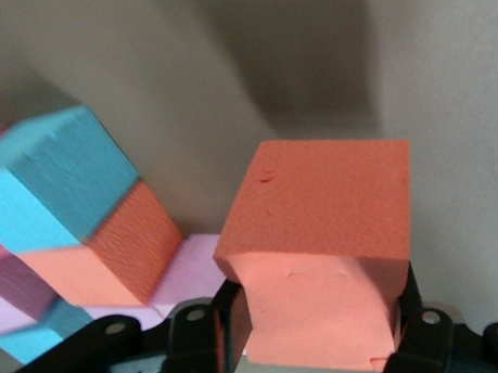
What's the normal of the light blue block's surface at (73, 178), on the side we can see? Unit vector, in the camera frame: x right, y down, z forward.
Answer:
(0.83, -0.11, -0.55)
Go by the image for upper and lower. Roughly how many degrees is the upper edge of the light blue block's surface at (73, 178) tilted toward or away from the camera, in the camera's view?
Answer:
away from the camera by 8°
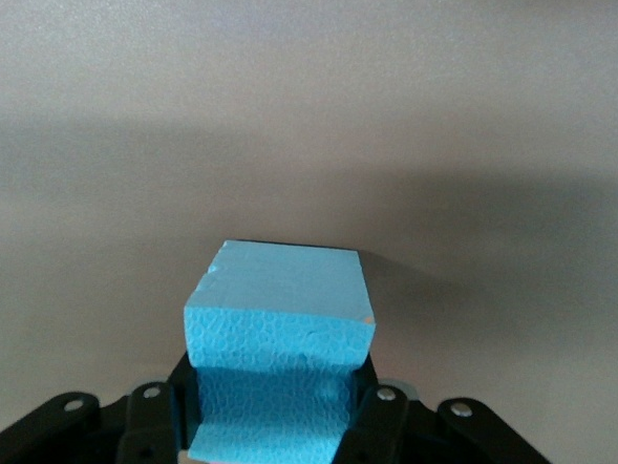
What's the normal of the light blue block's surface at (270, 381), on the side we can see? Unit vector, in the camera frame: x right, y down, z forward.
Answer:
(0.00, 0.31, -0.95)
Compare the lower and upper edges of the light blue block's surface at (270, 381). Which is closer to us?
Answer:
the upper edge
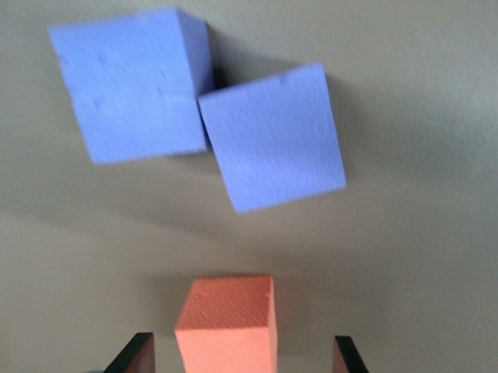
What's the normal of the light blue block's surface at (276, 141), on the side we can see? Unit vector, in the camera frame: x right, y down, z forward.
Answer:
(-0.06, 0.30, -0.95)
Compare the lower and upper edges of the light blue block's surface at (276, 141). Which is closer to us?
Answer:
the upper edge
